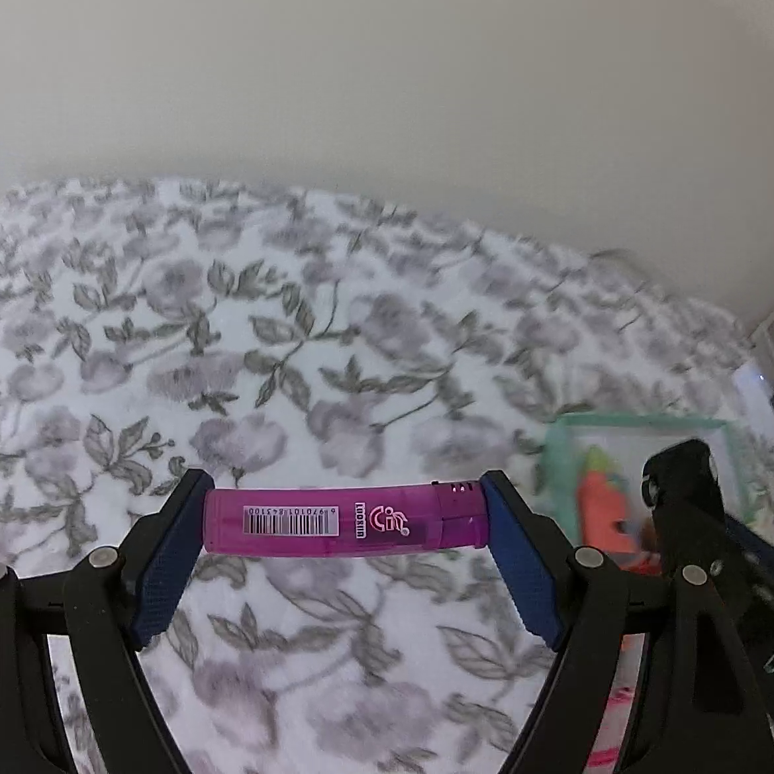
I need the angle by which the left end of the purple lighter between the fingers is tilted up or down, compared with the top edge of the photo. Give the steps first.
Ends: left <197, 524>; right <491, 511>
Result: down by 3°
